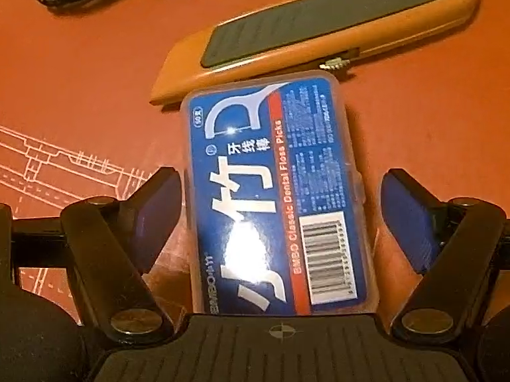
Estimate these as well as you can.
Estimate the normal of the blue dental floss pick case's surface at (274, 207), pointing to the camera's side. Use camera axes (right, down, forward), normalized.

[-0.13, -0.25, -0.96]

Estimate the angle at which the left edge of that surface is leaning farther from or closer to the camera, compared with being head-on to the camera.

farther by 5 degrees

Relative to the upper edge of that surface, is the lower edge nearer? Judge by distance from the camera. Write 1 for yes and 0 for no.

1

